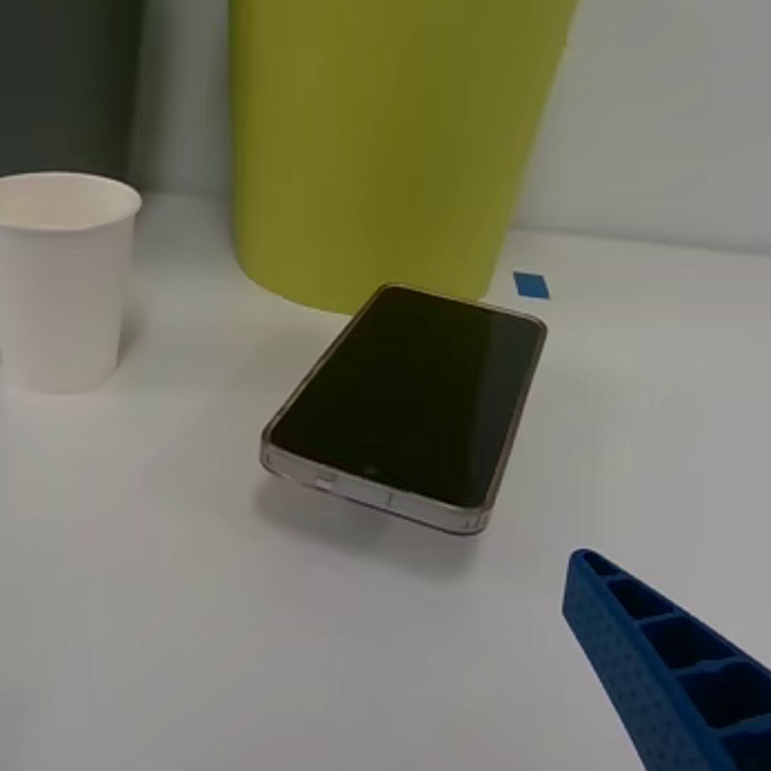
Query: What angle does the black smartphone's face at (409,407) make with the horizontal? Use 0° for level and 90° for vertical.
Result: 1°
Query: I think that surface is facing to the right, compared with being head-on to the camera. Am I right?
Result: yes
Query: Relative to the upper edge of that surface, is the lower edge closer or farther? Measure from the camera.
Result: closer
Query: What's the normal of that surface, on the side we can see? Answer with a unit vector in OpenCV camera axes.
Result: x=0.16, y=-0.85, z=-0.50
